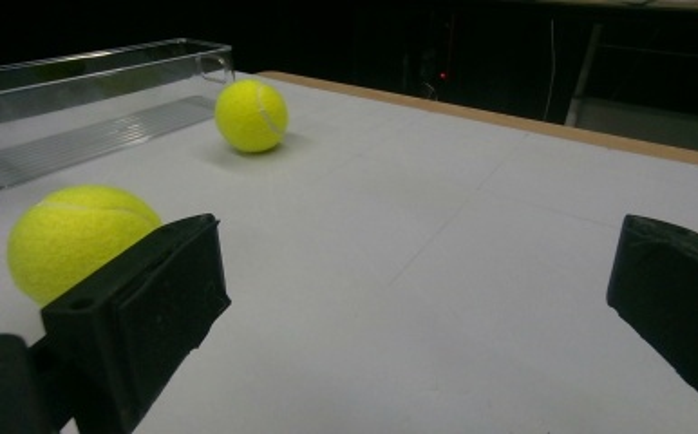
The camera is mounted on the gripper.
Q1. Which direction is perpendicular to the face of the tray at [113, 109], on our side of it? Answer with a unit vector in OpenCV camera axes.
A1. x=0.79, y=0.39, z=-0.48

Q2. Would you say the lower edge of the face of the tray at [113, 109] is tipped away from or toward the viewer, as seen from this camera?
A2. away from the viewer

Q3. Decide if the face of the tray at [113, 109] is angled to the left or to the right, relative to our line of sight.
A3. to the right

